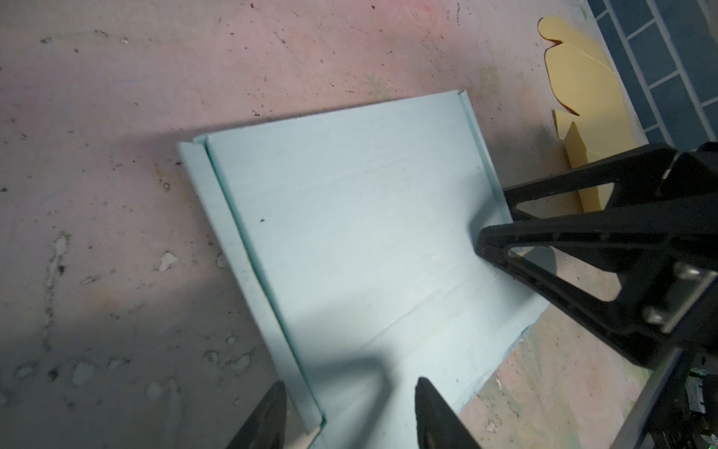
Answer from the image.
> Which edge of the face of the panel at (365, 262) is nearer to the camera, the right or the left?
Left
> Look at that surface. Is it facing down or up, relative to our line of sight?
Up
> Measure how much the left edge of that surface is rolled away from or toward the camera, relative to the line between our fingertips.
25 deg toward
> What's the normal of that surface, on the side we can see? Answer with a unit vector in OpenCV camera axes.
(0.46, -0.25, -0.85)
